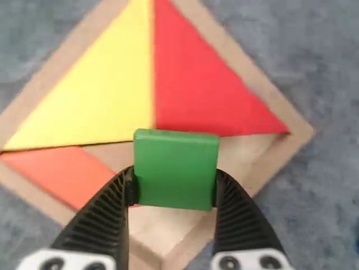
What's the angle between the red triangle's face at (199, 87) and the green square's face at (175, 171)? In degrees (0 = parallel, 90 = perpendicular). 11°
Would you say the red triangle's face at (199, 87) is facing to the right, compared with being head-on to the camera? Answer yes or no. Yes
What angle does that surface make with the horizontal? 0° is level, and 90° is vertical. 3°
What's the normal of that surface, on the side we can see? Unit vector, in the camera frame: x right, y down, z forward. x=0.11, y=0.22, z=-0.97
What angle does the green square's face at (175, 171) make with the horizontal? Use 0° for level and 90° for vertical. 14°
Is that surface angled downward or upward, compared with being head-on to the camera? Downward
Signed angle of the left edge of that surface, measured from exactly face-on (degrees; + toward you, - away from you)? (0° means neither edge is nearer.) -4
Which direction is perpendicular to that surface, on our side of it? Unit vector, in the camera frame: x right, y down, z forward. x=-0.05, y=0.33, z=-0.94
